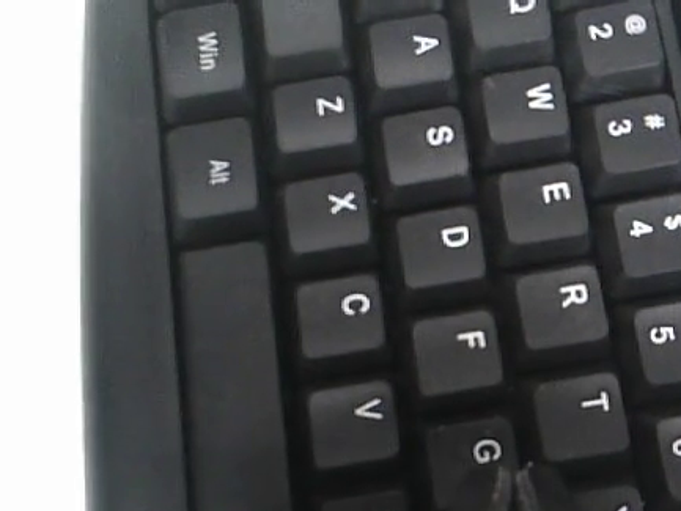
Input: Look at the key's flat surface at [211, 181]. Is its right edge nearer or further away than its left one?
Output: nearer
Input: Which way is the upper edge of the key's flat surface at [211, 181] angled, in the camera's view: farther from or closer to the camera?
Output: farther
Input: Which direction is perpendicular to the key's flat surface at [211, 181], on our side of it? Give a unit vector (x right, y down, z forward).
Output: x=-0.32, y=-0.29, z=-0.90
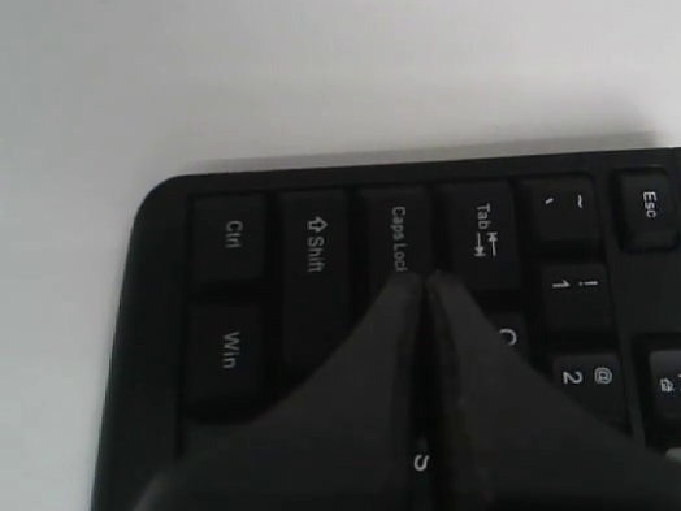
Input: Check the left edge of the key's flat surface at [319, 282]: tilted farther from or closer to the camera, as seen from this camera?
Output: farther
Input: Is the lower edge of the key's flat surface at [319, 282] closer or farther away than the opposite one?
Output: closer
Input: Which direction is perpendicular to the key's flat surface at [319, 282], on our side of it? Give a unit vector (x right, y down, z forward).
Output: x=-0.13, y=-0.18, z=-0.98
